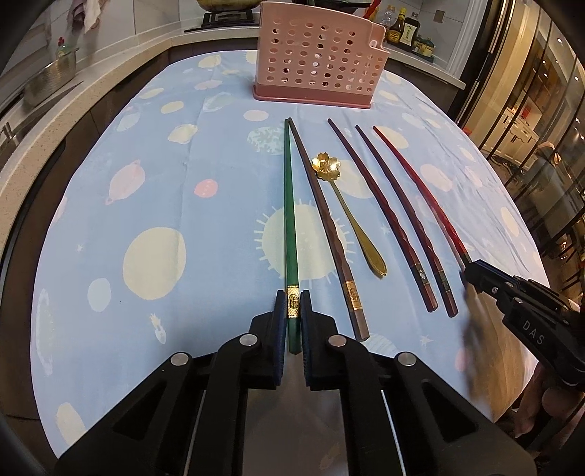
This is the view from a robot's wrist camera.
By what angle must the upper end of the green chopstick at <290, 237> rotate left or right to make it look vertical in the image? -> turn it 2 deg right
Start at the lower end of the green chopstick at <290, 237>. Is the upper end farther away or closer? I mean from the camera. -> farther away
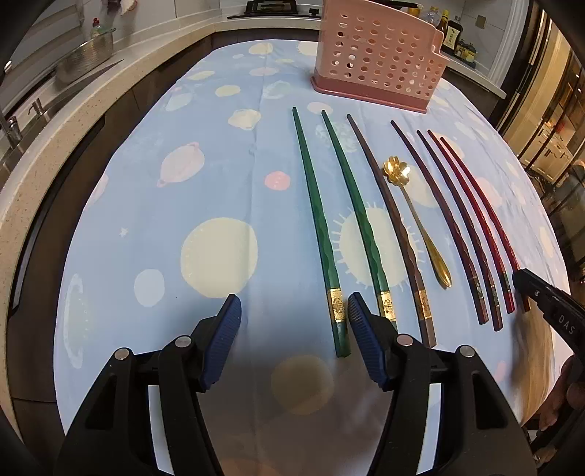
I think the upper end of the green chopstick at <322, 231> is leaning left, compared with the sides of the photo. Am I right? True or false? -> true
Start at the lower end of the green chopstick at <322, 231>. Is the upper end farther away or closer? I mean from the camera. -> farther away
